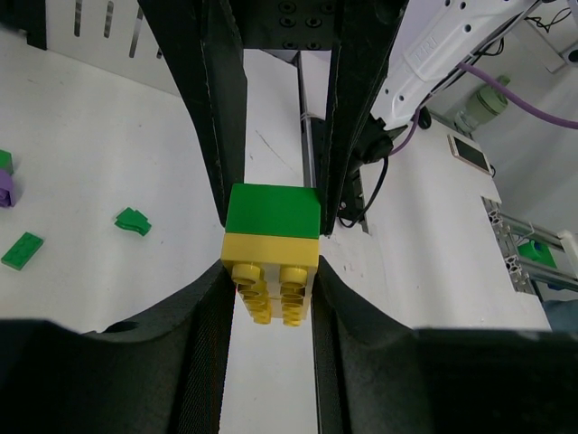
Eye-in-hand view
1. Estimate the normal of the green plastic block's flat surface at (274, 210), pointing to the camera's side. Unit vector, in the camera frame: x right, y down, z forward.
x=0.01, y=-0.37, z=-0.93
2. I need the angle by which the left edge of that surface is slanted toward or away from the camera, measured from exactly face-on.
Away by 2 degrees
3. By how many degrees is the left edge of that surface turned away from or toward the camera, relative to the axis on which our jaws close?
0 degrees
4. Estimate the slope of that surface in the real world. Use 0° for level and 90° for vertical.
31 degrees
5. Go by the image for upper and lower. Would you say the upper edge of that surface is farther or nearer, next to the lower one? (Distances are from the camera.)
Farther
